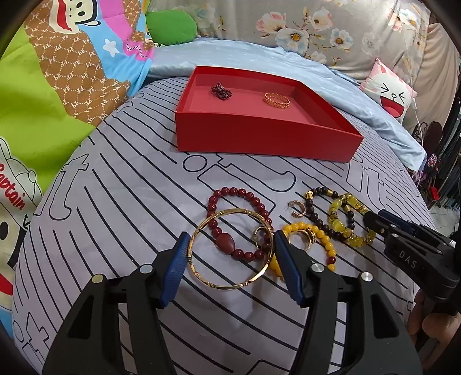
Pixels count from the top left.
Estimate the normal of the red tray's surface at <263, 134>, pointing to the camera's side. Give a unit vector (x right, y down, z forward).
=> [0.08, 0.79, -0.60]
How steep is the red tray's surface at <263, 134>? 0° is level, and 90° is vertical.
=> 89 degrees
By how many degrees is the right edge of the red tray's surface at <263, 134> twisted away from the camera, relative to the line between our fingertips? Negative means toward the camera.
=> 5
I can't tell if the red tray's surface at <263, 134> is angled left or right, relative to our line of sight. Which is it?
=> right
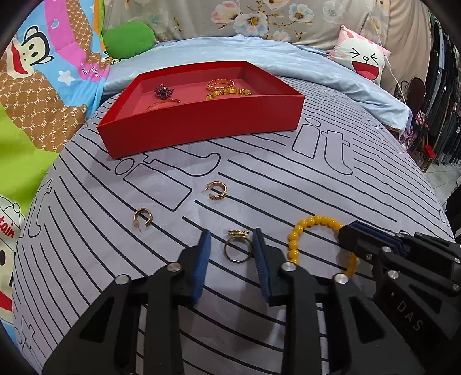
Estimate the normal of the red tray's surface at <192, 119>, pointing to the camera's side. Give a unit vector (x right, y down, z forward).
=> [0.24, 0.78, -0.58]
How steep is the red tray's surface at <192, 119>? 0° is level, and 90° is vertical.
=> 89 degrees
